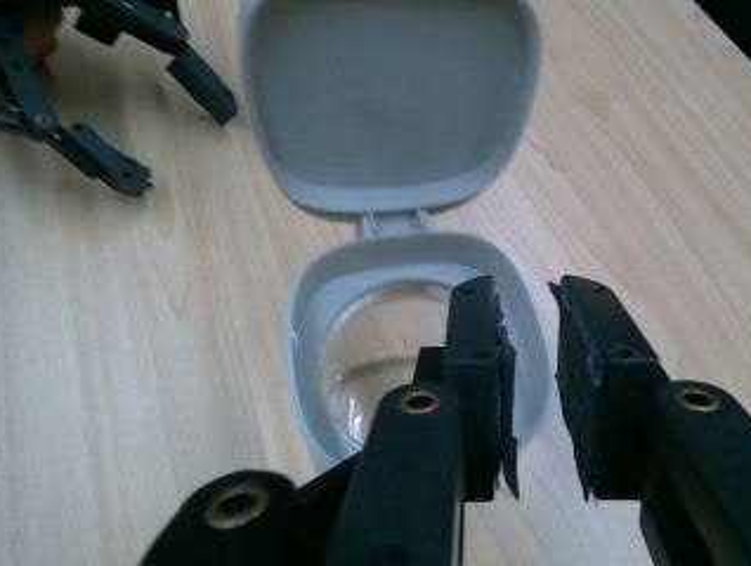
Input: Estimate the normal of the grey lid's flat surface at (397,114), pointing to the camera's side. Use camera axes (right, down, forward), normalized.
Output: (0.12, 0.75, -0.65)
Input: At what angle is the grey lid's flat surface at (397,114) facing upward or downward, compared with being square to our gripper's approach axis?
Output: 33 deg down
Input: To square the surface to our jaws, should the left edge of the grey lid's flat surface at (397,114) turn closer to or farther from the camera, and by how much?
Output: Turn it 15 deg farther from the camera
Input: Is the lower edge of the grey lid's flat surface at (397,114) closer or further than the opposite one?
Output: Further
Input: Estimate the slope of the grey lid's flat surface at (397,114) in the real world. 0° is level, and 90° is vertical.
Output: 79 deg
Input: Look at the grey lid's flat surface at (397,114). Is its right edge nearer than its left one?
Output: No
